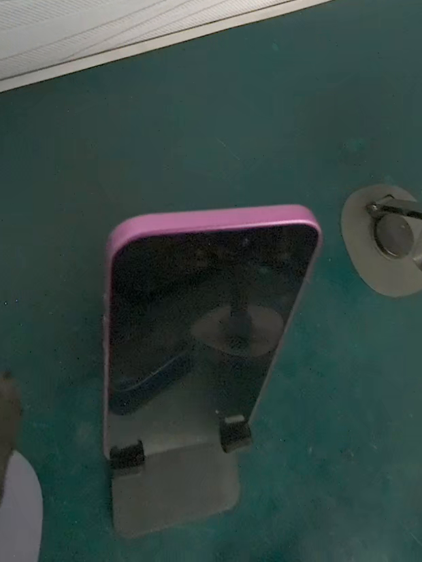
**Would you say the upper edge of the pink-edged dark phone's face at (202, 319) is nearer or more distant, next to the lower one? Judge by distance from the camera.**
nearer

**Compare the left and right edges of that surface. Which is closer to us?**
left

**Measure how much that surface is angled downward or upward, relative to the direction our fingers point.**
11 deg down

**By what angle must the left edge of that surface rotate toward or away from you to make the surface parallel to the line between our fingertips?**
turn it 15 deg away from me

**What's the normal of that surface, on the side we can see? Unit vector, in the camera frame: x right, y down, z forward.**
x=0.22, y=0.77, z=-0.59

